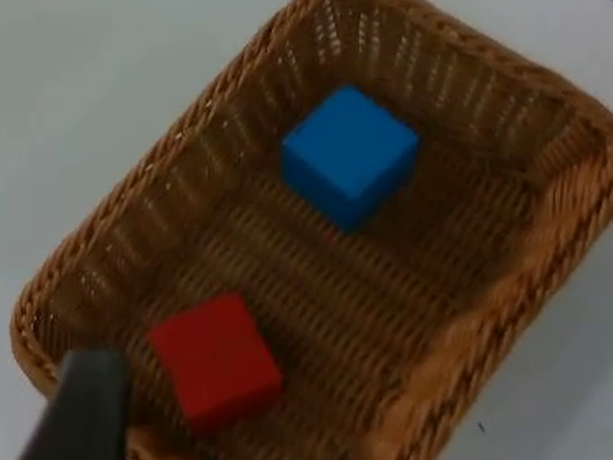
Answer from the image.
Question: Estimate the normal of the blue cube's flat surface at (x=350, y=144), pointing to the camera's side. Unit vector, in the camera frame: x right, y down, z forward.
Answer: [0.03, -0.37, -0.93]

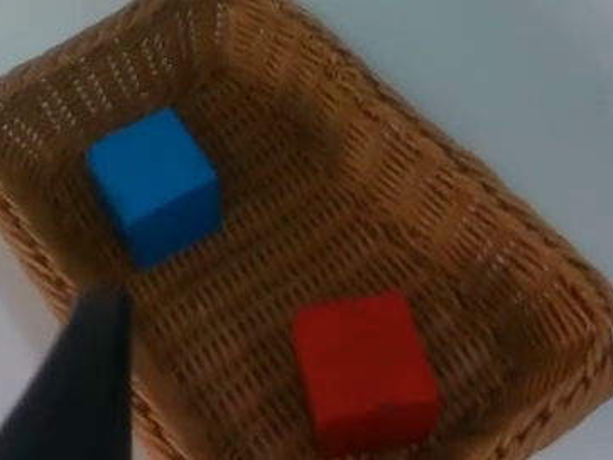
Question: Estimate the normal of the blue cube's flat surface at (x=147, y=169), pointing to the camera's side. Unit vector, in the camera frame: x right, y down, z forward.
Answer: [0.02, -0.48, -0.88]

